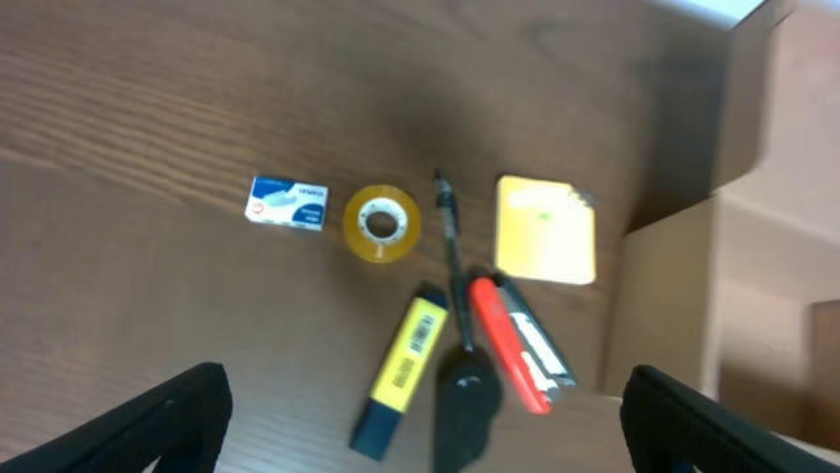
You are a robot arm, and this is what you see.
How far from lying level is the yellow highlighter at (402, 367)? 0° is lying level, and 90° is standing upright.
0°.
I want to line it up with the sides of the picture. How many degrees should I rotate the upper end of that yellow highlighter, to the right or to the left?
Turn it left by 25°.
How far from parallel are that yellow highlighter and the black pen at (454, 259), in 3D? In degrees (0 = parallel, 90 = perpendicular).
33°.
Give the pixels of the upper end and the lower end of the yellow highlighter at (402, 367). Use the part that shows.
(438, 290) and (363, 453)
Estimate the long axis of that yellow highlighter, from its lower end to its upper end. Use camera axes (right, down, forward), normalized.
[0.42, -0.85, 0.31]
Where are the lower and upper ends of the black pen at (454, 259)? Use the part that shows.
(467, 352) and (442, 169)
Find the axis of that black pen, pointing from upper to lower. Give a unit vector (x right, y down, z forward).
[0.12, 0.97, -0.21]
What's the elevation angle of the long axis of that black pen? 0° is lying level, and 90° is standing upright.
2°.
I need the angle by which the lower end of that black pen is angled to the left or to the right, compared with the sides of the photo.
Right by 8°.
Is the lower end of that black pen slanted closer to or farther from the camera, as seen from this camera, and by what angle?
Closer by 9°.
